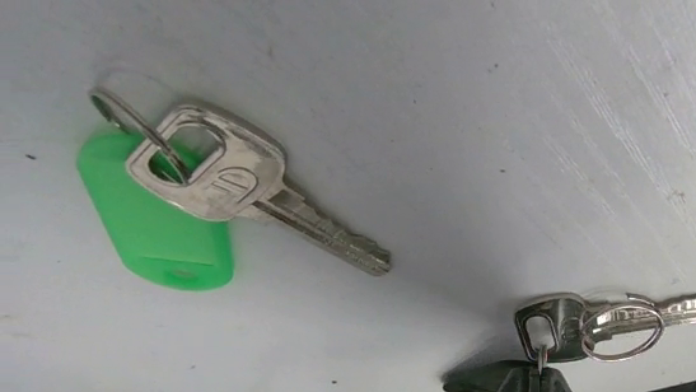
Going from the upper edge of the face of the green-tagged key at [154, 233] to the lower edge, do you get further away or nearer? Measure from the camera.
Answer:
Further away
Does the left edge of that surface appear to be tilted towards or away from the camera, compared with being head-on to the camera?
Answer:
Away
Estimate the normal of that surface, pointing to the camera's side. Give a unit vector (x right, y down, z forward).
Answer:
(-0.18, 0.73, -0.66)
